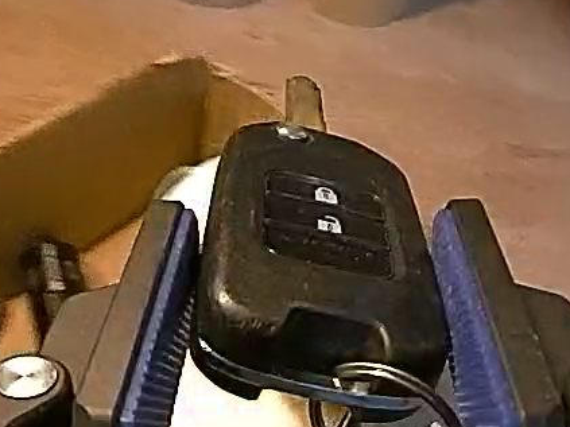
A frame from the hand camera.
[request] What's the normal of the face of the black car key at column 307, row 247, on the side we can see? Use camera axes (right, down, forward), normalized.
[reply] x=0.21, y=-0.72, z=-0.67
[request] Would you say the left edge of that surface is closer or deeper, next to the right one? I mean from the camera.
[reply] Closer
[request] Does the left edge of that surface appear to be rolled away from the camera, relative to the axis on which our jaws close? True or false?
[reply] False
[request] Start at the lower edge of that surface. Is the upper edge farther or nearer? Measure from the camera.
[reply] Farther
